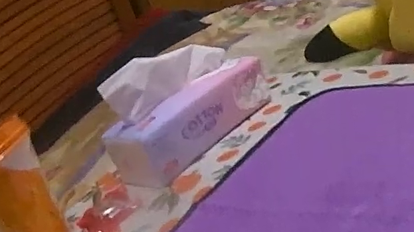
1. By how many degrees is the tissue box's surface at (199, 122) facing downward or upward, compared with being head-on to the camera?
Down by 4 degrees
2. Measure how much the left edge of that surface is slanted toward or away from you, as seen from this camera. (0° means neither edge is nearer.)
Toward by 36 degrees
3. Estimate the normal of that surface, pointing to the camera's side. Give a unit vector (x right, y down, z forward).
[0.60, 0.05, -0.80]
